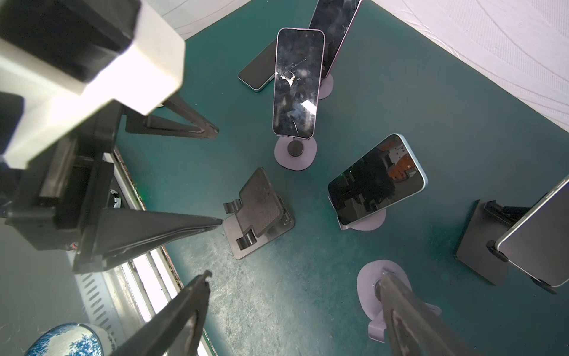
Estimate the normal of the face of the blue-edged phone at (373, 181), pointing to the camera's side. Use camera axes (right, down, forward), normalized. (-0.86, 0.08, -0.51)
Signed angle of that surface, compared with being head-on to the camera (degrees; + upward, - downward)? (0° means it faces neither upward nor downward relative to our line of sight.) -7
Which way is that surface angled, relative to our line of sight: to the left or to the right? to the left
